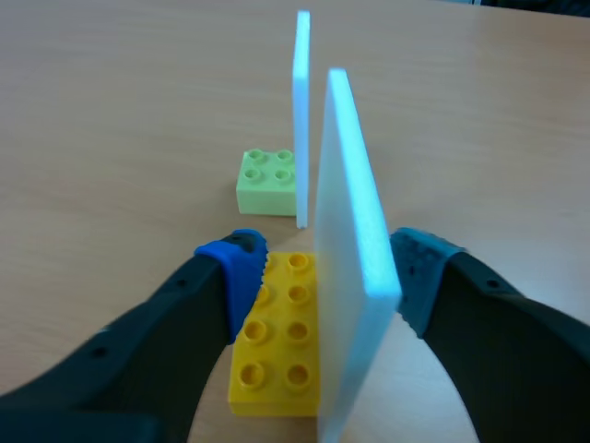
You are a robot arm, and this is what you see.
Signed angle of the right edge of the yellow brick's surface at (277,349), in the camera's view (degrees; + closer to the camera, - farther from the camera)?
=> 3
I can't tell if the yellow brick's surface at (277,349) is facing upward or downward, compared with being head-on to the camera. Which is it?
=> Upward
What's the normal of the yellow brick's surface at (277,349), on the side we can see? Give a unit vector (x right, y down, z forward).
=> [-0.01, -0.67, -0.74]
